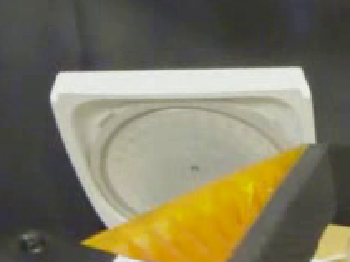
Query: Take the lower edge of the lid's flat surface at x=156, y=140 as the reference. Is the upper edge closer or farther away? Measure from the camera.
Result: closer
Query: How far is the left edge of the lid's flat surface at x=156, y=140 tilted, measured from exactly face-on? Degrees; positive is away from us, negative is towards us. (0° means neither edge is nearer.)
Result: 0
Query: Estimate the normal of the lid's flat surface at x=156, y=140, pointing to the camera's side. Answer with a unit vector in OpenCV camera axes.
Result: x=0.03, y=0.62, z=-0.78
